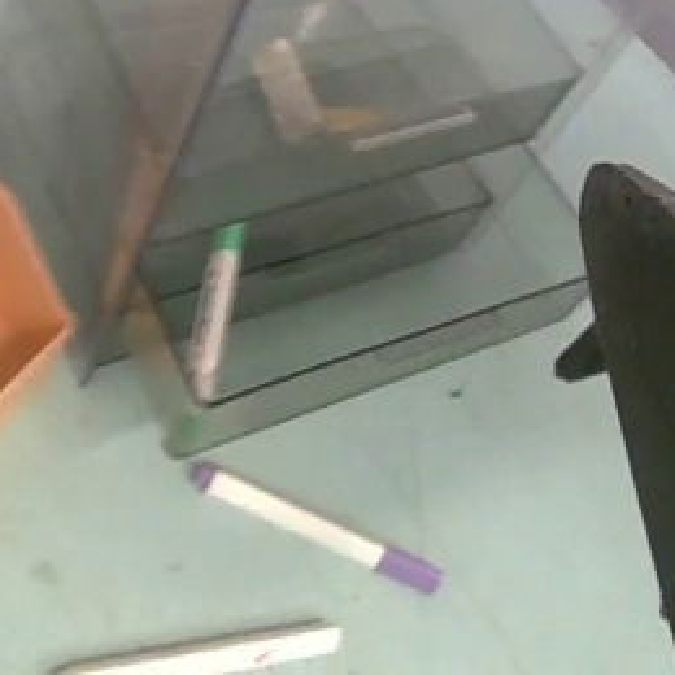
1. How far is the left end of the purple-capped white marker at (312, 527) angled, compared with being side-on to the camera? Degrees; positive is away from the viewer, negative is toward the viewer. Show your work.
Ends: left (189, 470); right (440, 585)
Axis, right to left (right, down, forward): [-0.90, -0.40, -0.17]
Result: -13
